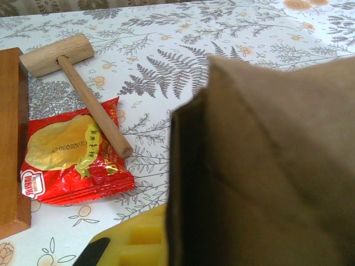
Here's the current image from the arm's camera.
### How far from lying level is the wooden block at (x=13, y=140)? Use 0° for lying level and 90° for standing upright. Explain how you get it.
Ends: lower (x=12, y=235); upper (x=13, y=47)
Axis, upper to lower (right, down, forward): x=0.41, y=0.74, z=-0.54
Up: x=-0.01, y=-0.58, z=-0.81
Result: 0°

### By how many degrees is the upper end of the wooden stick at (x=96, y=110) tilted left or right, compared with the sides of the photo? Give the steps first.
Ends: upper (x=59, y=56); lower (x=128, y=157)
Result: 34° left

